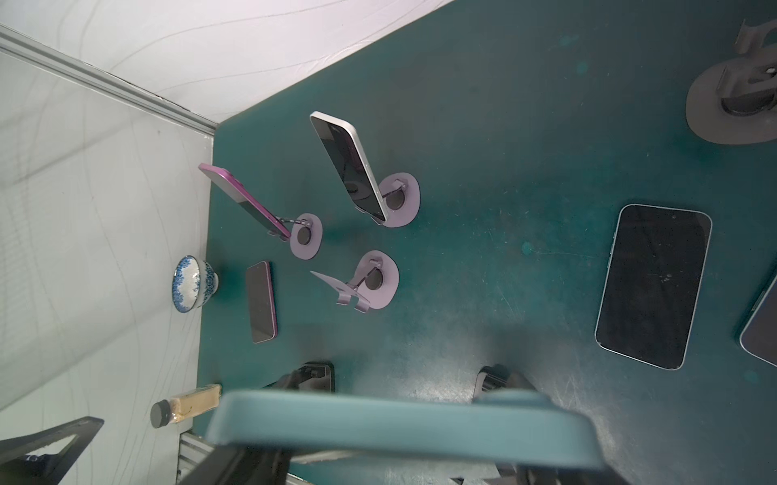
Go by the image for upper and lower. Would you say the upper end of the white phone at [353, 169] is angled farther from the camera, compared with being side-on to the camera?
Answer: No
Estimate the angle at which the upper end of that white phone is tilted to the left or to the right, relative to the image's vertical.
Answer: 27 degrees to the left
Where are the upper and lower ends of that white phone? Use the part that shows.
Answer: [321, 107] and [381, 224]
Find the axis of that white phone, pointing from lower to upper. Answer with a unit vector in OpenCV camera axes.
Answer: x=-0.33, y=-0.58, z=-0.74
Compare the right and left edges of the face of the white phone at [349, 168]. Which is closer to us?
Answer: The right edge
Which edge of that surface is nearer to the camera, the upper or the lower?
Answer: The upper edge
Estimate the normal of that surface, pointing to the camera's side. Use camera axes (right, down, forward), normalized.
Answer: x=-0.61, y=0.73, z=-0.30
